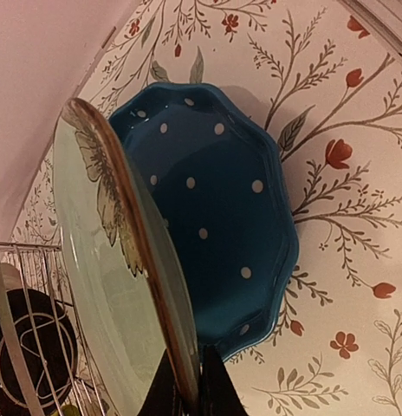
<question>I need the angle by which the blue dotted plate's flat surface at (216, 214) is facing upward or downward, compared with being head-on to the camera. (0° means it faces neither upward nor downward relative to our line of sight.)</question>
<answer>Down by 6°</answer>
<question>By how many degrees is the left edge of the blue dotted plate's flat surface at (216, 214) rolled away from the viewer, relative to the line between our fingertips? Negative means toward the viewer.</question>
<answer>41</answer>
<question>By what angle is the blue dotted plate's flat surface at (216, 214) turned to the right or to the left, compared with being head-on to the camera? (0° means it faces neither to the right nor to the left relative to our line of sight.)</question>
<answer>Left by 36°</answer>
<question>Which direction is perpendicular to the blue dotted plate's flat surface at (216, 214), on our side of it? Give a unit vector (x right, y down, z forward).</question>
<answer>[-0.62, 0.07, -0.78]</answer>
